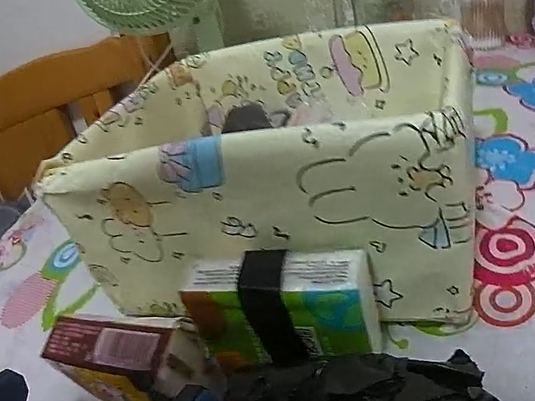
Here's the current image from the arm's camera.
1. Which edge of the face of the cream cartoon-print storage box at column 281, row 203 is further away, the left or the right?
Left
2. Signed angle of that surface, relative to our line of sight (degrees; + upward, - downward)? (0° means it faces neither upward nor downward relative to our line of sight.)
-37
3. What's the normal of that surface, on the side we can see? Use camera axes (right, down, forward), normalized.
x=-0.30, y=0.58, z=-0.76
